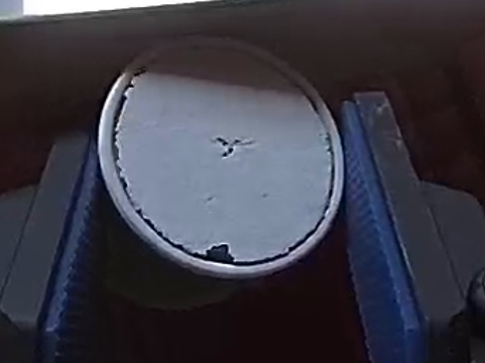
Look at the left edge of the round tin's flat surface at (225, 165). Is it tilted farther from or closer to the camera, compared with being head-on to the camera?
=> Closer
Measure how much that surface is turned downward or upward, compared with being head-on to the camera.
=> 20° up
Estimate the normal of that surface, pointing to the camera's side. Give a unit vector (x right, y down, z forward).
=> (0.28, -0.31, -0.91)
